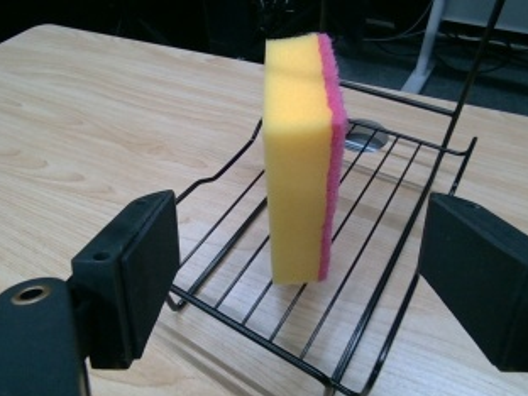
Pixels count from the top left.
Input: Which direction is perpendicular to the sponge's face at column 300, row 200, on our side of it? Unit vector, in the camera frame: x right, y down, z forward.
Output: (0.00, 0.73, -0.68)
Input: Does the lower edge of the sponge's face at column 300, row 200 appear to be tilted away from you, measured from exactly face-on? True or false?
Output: true
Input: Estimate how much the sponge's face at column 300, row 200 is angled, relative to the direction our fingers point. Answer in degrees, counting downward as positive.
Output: 30
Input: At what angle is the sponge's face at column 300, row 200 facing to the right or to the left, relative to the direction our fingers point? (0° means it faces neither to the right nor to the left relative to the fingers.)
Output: 0 degrees
